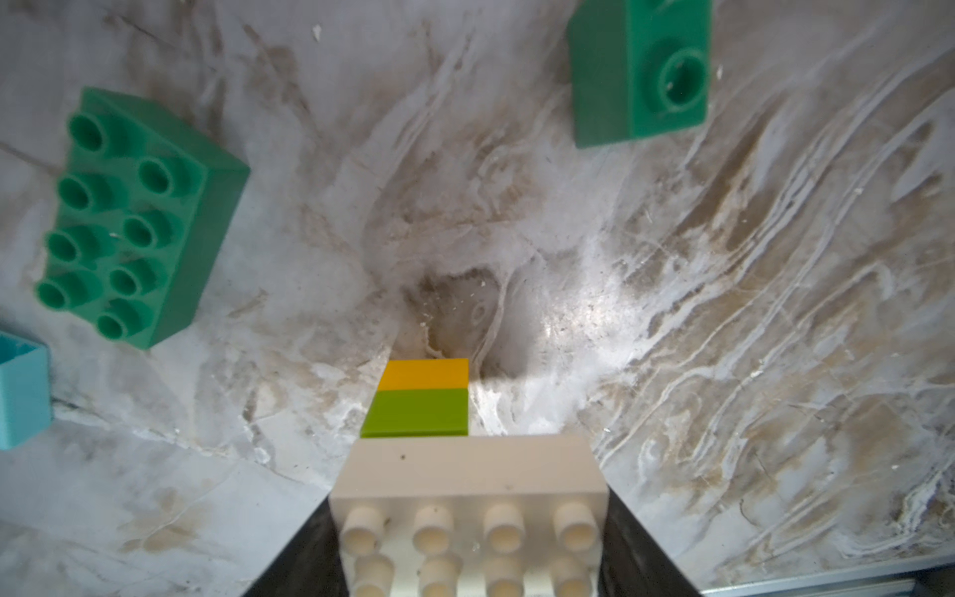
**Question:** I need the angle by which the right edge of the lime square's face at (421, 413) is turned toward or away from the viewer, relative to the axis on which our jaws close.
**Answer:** away by 2 deg

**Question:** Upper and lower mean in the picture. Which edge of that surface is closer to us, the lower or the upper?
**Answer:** lower

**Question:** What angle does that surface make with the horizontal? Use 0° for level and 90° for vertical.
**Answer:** 85 deg

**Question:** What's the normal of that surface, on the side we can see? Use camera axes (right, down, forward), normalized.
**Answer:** [0.04, -0.90, -0.43]

